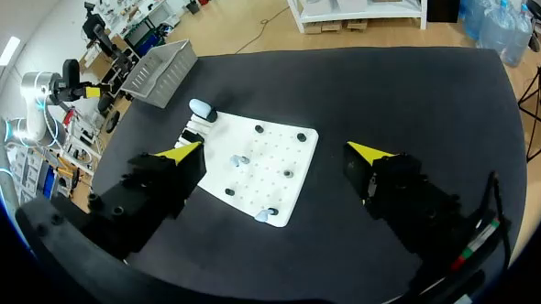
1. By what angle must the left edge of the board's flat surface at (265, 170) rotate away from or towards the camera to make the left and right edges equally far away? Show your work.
Normal (right, down, forward): x=-0.41, y=-0.36, z=-0.84
Result: turn it towards the camera by 26°
